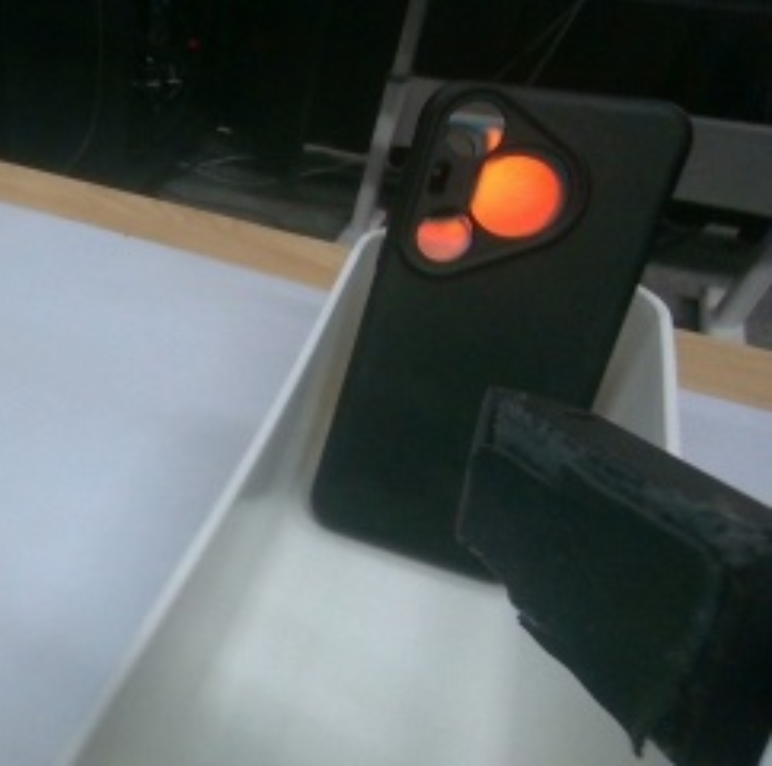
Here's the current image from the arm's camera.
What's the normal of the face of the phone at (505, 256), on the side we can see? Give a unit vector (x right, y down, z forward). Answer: x=0.00, y=0.27, z=-0.96
